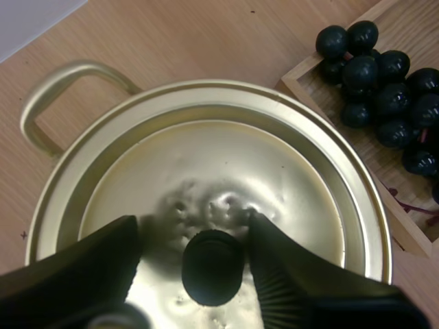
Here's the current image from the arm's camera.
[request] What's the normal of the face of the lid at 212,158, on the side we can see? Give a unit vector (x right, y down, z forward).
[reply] (0.01, -0.05, -1.00)
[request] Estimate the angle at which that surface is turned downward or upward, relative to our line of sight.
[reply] 4 degrees upward.
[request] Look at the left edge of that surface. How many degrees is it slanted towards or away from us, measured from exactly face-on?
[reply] 1 degree away from us.
